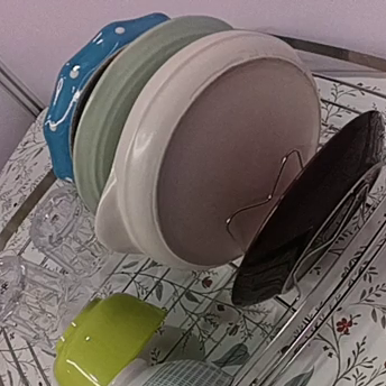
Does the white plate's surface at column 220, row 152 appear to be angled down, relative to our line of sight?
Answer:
yep
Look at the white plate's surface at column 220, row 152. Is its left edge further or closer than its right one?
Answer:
closer
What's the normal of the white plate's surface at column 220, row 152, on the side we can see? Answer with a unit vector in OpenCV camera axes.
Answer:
(0.59, 0.38, -0.71)
